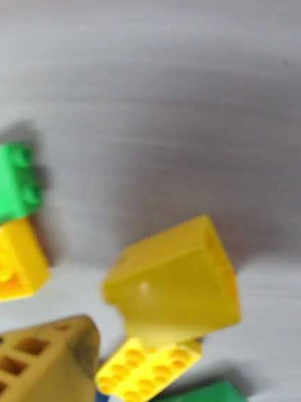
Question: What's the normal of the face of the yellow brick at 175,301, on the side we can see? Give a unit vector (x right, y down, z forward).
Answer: x=-0.23, y=0.23, z=-0.94

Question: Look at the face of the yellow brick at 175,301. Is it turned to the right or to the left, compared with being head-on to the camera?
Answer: Left

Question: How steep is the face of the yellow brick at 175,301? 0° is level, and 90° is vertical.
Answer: 1 degree

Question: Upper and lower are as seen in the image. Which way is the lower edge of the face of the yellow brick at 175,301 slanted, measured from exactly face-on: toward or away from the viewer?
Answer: Away

